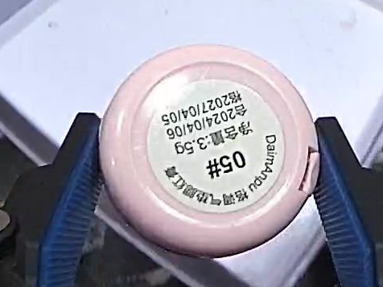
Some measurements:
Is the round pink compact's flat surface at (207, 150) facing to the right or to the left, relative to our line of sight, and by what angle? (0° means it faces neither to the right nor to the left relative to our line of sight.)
To the right by 10°.
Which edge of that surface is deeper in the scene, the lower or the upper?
The upper edge.
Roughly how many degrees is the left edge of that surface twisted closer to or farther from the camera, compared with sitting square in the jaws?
Closer to the camera by 8°.
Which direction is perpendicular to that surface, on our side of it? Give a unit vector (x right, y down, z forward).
[0.13, -0.24, -0.96]
